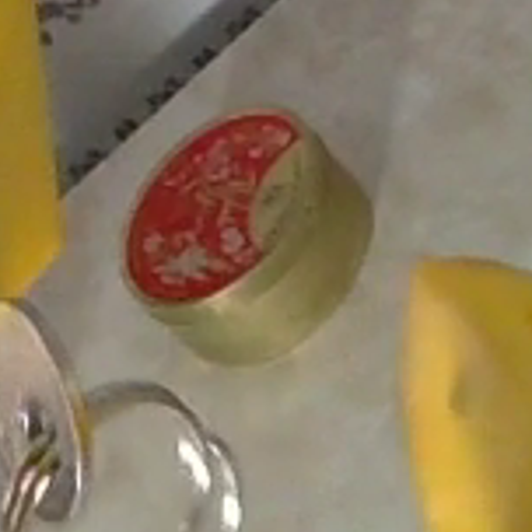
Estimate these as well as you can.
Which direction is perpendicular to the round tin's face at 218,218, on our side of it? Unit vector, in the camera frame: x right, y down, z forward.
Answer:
x=-0.55, y=-0.56, z=-0.62
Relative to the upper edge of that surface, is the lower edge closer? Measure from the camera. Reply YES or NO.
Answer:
YES
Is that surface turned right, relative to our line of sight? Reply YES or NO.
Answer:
NO
